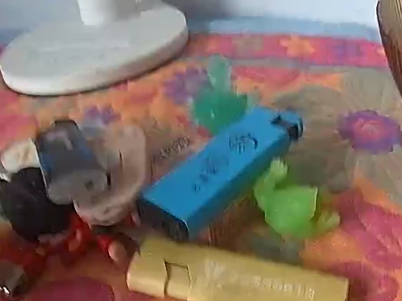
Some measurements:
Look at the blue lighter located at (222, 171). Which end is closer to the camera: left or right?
the left end

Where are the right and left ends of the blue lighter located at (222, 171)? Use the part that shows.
(294, 109) and (151, 232)

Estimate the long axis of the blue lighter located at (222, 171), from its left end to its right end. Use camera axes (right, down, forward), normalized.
(0.64, -0.51, 0.57)

